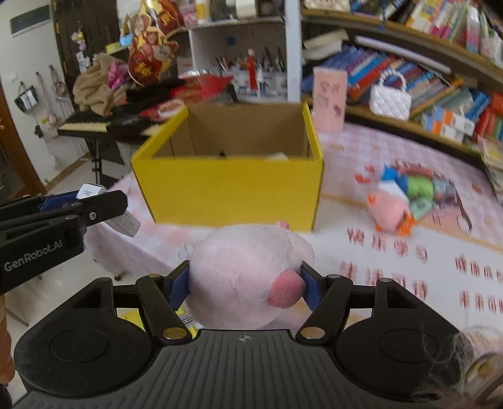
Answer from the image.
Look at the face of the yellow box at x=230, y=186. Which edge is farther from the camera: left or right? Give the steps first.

Normal (right, down, forward): x=-0.11, y=0.68, z=-0.73
Result: Left.

